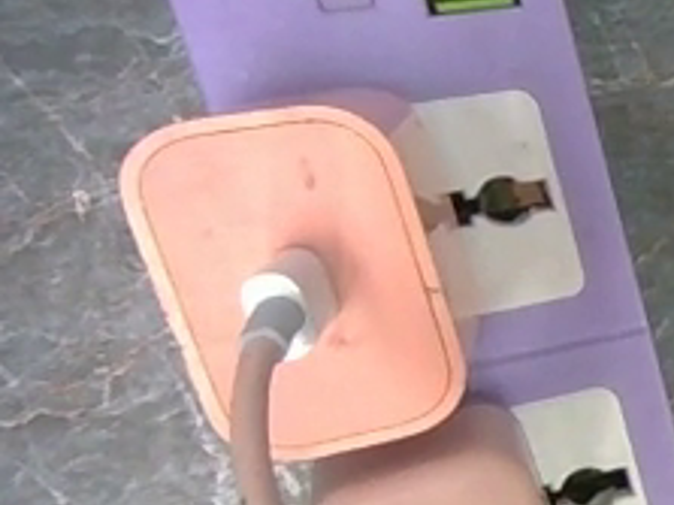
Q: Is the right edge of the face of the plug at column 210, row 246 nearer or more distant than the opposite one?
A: Nearer
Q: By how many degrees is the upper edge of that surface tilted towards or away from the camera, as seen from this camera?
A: Towards by 1 degree
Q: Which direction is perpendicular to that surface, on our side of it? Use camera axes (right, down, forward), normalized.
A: [-0.15, 0.03, -0.99]
